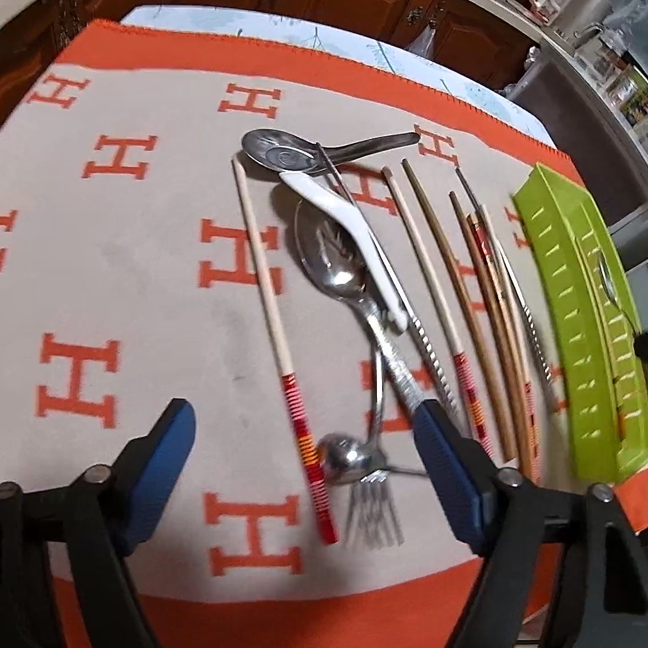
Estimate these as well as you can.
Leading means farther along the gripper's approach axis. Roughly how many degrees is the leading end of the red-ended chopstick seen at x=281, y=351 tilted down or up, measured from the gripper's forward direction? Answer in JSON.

{"direction": "up", "degrees": 57}

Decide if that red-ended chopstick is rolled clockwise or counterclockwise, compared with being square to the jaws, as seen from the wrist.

counterclockwise

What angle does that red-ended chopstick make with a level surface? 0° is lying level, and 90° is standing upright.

0 deg

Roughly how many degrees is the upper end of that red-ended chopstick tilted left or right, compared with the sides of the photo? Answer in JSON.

{"direction": "left", "degrees": 14}

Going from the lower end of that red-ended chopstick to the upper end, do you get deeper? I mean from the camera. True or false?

true

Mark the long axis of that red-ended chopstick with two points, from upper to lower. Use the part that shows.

x=236, y=156 and x=332, y=543

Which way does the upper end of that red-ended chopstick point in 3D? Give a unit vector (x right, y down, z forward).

(-0.27, -0.93, 0.25)

